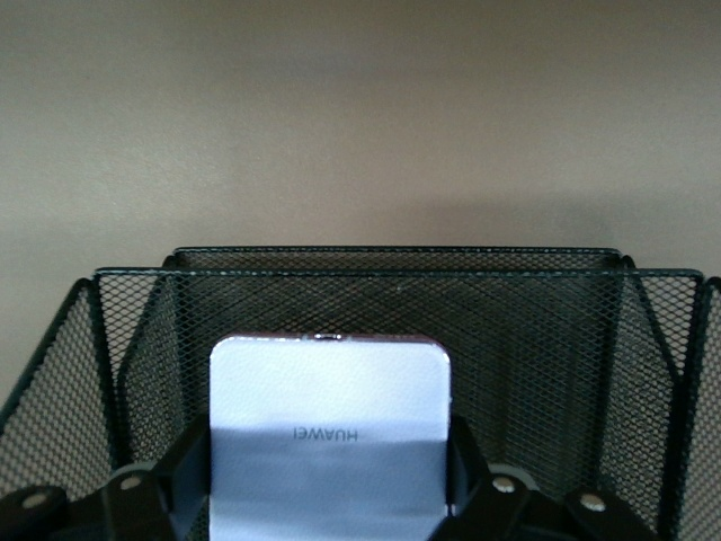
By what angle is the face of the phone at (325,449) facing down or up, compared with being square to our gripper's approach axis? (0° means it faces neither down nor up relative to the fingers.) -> up by 8 degrees
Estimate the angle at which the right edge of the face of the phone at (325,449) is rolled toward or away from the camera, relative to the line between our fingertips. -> toward by 1 degree
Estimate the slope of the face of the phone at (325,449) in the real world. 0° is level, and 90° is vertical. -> 10 degrees
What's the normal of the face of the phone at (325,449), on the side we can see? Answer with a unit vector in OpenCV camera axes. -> (-0.02, -0.03, -1.00)
